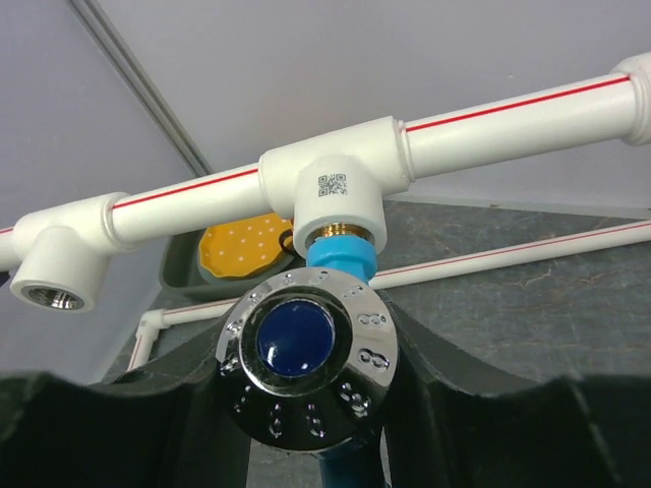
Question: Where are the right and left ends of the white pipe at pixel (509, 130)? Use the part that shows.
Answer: (635, 100) and (410, 154)

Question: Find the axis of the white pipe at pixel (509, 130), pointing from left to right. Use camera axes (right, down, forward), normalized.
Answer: x=0.94, y=-0.17, z=-0.29

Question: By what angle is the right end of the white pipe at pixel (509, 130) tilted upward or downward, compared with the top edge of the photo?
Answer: up by 13°

